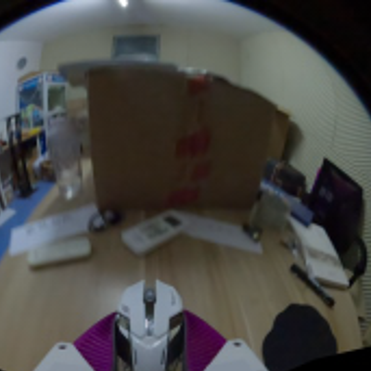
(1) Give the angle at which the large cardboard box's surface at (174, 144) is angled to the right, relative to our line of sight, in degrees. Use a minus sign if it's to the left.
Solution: 15
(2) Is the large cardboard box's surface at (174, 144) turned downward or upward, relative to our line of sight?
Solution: Down.
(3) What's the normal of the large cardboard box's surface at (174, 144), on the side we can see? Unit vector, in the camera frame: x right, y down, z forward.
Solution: x=0.29, y=0.42, z=-0.86
